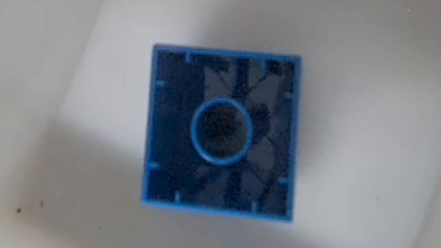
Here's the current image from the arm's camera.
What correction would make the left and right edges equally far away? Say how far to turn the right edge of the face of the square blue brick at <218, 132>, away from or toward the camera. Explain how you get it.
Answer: Normal (right, down, forward): (0.07, -0.04, -1.00)
Result: turn it 4° toward the camera
